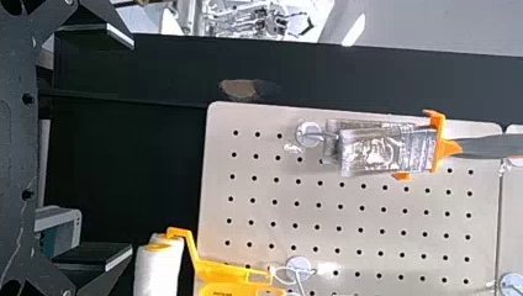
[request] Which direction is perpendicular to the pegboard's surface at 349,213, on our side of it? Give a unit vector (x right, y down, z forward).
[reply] x=0.00, y=-0.03, z=-1.00
